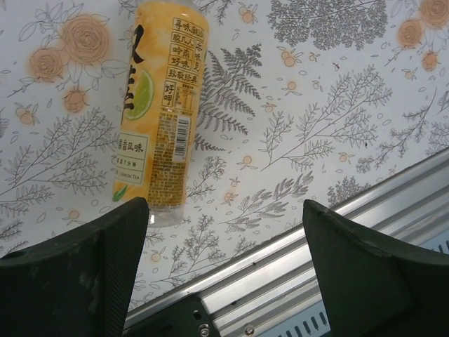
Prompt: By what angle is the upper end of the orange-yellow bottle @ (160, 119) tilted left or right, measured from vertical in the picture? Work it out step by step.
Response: Ends: upper (178, 3); lower (145, 224)
Result: Right by 9 deg.

